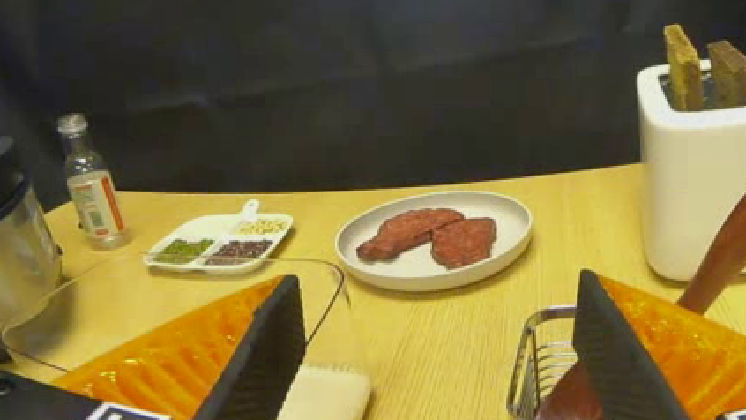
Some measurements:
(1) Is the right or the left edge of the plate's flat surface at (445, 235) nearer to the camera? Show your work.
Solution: Normal (right, down, forward): (-0.17, -0.90, -0.41)
Result: Right
